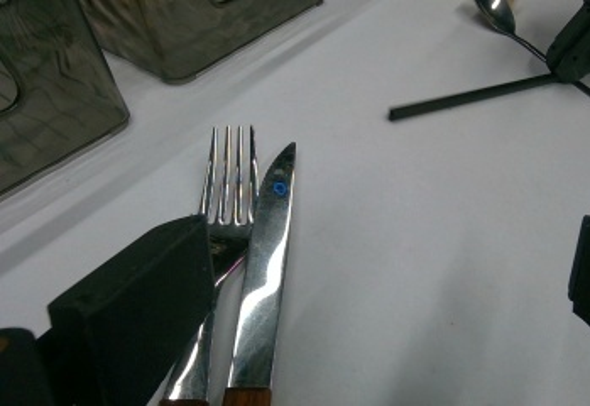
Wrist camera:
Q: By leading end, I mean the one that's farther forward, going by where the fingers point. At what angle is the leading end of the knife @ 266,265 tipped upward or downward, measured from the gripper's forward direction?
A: Up by 34 degrees.
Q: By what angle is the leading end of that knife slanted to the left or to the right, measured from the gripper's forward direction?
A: Left by 2 degrees.
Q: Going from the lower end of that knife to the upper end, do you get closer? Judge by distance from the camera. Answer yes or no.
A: No.
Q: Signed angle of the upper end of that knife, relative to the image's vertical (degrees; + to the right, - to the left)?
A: 8
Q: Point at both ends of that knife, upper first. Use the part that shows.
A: 284,141 and 247,405
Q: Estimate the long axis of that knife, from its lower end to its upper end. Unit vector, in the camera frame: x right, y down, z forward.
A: [0.08, -0.78, 0.61]
